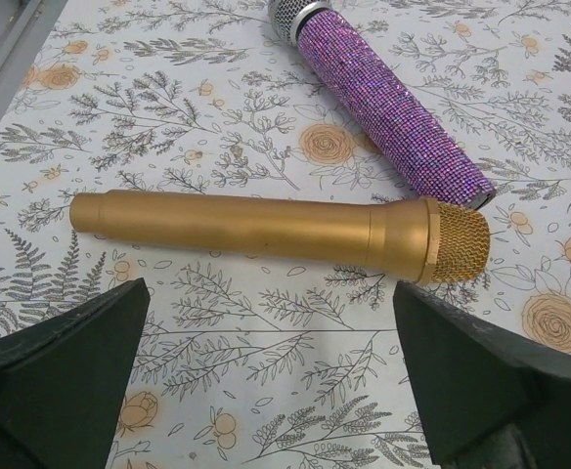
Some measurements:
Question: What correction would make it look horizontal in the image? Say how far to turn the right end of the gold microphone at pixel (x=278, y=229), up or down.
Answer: turn it up by 6 degrees

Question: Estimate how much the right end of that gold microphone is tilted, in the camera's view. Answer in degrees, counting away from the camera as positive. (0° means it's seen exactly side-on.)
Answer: -12

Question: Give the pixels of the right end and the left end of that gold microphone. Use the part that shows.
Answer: (x=489, y=250) and (x=69, y=209)

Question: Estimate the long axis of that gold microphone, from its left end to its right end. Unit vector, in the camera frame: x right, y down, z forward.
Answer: [0.98, 0.10, -0.15]

